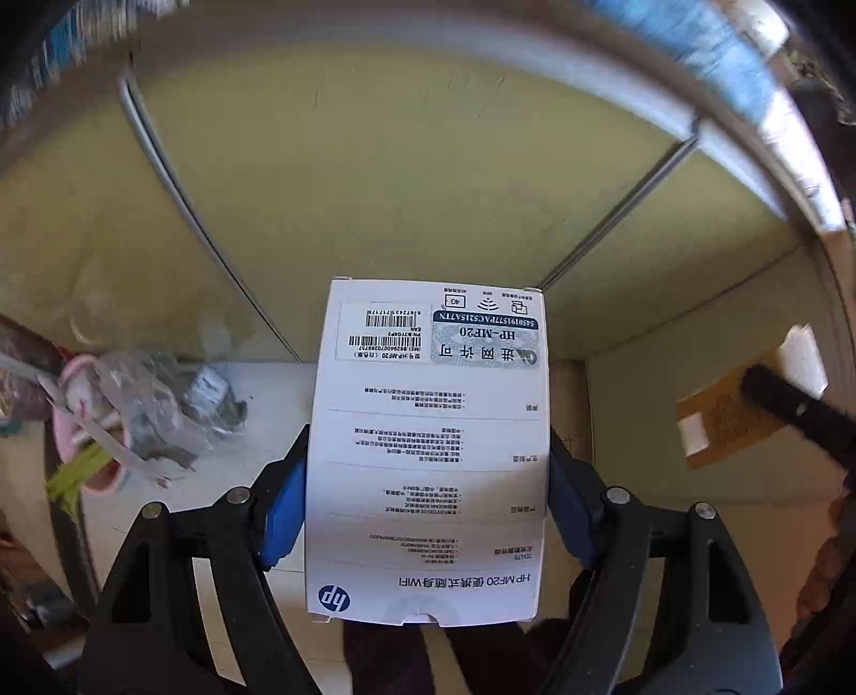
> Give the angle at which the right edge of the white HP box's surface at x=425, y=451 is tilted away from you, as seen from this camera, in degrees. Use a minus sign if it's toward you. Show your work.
Normal (right, down, forward): (0.05, -0.29, -0.96)
Result: 2
